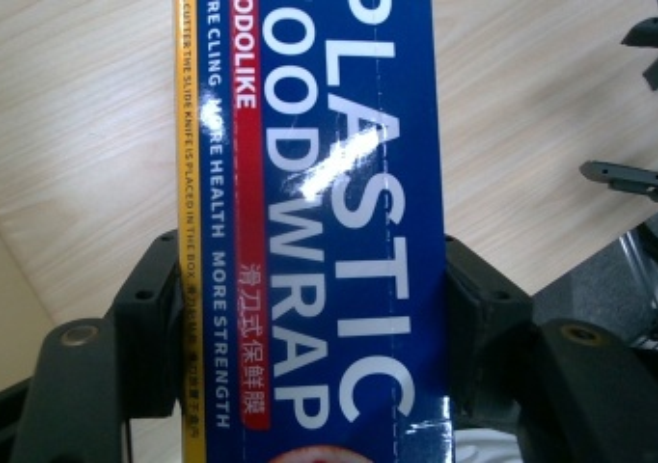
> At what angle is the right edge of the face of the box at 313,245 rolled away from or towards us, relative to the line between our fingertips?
3 degrees away
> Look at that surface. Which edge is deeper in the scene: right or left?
right
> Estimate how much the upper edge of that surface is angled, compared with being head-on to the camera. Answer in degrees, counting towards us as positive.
-2
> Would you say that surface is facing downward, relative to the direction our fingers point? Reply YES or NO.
NO
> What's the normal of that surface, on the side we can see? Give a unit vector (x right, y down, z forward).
x=0.22, y=-0.07, z=-0.97
